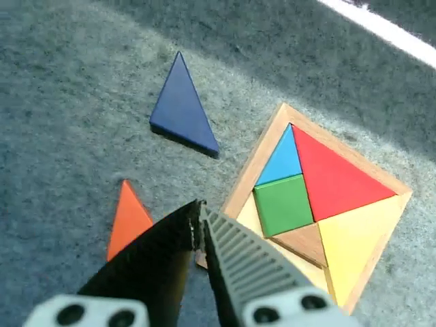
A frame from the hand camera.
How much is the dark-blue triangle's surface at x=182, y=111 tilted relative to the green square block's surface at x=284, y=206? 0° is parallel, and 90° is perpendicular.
2 degrees
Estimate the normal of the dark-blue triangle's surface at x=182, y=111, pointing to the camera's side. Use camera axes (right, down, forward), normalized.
[0.24, 0.06, -0.97]
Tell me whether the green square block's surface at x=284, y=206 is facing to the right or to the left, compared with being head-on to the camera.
right
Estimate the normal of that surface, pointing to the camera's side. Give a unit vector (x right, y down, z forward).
[0.20, 0.06, -0.98]
